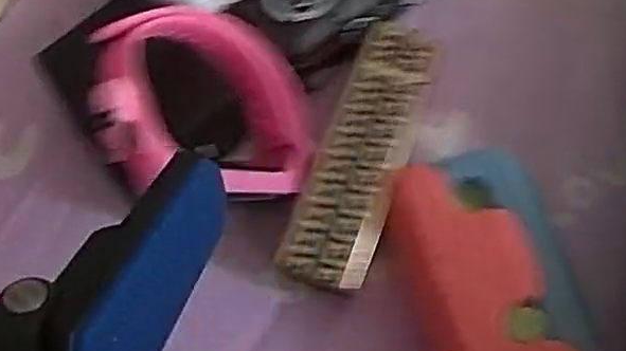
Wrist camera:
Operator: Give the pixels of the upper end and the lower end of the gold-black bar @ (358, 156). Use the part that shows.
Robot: (404, 24) and (315, 289)
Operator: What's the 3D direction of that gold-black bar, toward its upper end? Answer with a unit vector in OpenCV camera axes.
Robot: x=0.33, y=-0.91, z=0.26
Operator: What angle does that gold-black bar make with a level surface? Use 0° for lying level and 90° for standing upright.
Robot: 3 deg
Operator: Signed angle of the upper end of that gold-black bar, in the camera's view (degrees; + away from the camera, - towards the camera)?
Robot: 19
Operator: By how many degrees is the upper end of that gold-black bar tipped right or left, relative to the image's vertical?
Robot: 18 deg right
